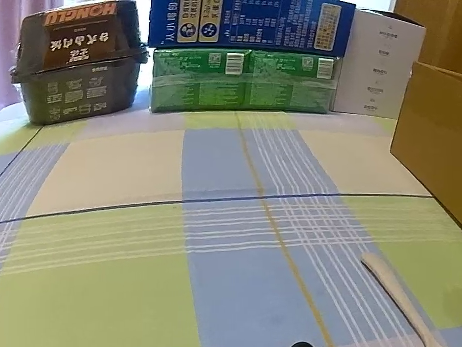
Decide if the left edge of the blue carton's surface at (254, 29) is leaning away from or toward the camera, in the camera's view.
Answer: Toward the camera.
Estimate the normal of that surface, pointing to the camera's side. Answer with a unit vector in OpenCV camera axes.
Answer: (0.13, 0.42, -0.90)
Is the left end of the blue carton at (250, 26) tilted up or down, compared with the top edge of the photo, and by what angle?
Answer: 3 deg up.
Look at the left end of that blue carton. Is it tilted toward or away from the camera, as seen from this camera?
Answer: Toward the camera.
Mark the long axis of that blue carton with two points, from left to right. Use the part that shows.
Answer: (148, 28) and (352, 37)
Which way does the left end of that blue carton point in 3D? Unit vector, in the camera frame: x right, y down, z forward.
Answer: (-0.99, 0.03, -0.13)
